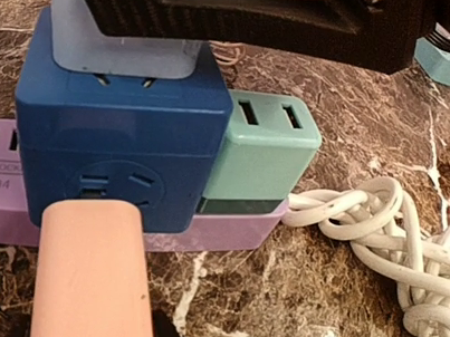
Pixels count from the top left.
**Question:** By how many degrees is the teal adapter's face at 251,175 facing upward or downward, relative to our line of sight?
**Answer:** Down by 55°.

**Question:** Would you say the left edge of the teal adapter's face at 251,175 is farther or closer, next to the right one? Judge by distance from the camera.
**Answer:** Closer.

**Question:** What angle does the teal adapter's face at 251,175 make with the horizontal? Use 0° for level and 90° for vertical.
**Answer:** 89°.

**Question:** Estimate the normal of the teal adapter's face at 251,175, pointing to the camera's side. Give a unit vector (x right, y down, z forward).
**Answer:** (0.19, 0.79, -0.59)

